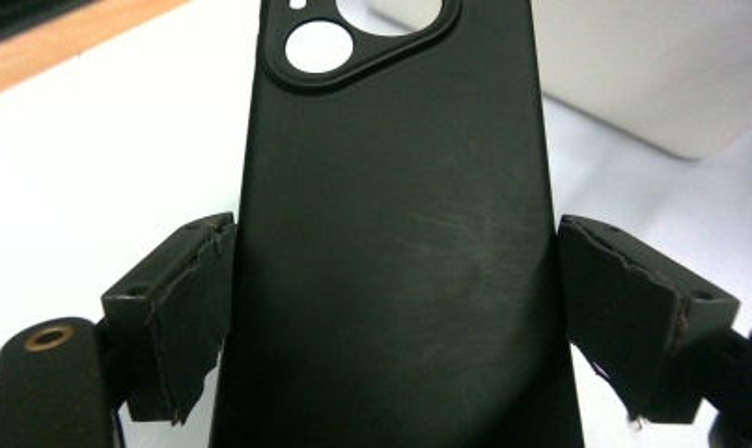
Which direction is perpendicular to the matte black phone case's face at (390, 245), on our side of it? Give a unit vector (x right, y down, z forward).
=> (0.09, -0.24, -0.97)
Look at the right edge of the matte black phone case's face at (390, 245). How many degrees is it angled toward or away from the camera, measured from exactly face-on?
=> Away from the camera by 7 deg
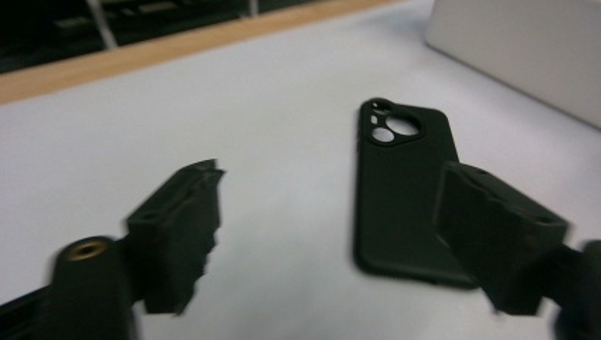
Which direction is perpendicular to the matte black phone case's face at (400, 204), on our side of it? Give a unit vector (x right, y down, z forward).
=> (0.08, -0.66, -0.75)
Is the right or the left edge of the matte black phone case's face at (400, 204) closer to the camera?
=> The left edge
